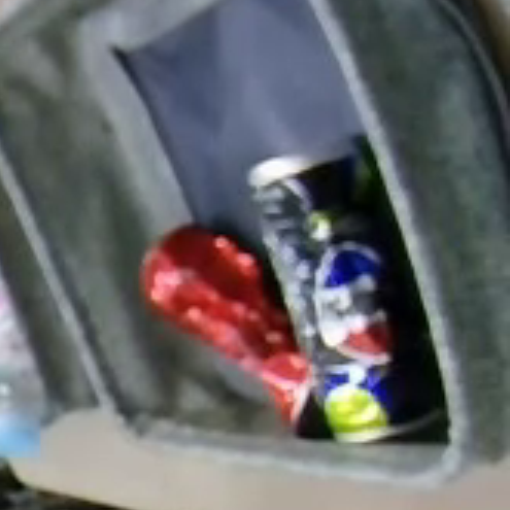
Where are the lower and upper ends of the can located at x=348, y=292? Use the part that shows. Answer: x=390, y=437 and x=296, y=151
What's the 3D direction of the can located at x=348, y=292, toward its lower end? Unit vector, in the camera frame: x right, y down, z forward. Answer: [0.32, 0.95, -0.08]
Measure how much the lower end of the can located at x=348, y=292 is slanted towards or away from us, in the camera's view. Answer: 2° towards
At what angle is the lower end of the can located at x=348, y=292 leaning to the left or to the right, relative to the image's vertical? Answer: 18° right
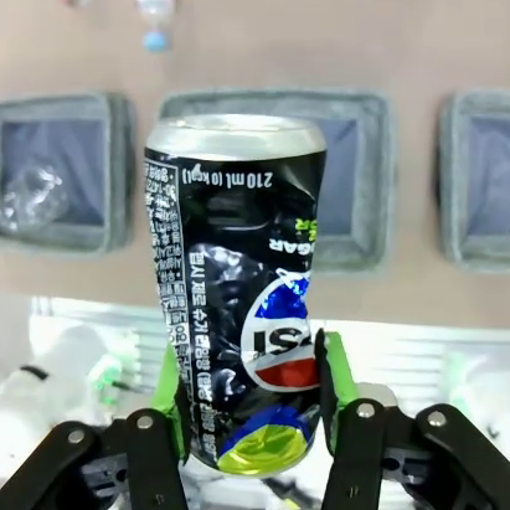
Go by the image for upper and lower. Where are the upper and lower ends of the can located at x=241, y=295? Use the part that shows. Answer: x=228, y=113 and x=254, y=476
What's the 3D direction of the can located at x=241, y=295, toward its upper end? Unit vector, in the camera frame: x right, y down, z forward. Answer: [-0.05, -0.94, -0.34]
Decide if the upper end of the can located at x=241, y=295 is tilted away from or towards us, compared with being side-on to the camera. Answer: Towards
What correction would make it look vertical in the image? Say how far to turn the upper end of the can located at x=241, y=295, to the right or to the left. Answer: Turn it 4° right
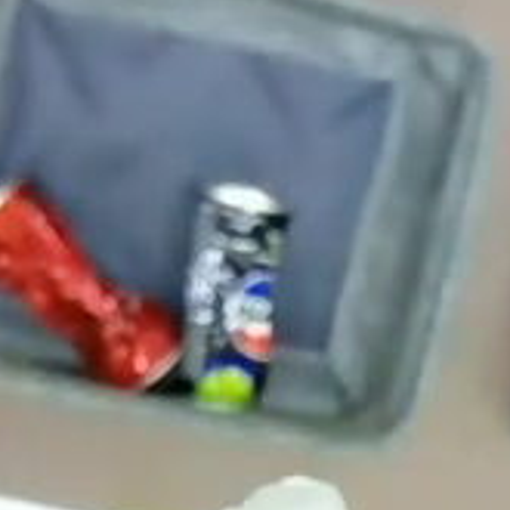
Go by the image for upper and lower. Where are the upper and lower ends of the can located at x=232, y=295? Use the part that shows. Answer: x=245, y=183 and x=220, y=407
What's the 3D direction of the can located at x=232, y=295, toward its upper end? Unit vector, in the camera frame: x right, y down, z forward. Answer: [0.11, -0.99, -0.06]
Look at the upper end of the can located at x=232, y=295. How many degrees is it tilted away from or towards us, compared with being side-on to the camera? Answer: 6° towards
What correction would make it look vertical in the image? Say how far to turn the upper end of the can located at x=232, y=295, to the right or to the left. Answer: Turn it 6° left
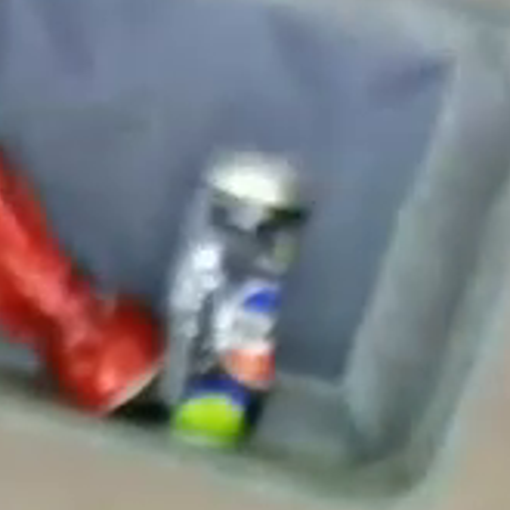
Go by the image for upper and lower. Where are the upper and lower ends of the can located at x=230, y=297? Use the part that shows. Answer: x=259, y=153 and x=201, y=442
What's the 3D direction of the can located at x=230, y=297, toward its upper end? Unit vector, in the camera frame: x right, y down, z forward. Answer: [0.20, -0.98, -0.07]
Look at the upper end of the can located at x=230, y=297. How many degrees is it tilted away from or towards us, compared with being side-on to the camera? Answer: 7° towards
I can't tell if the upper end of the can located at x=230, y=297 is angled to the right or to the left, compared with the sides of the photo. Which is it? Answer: Right
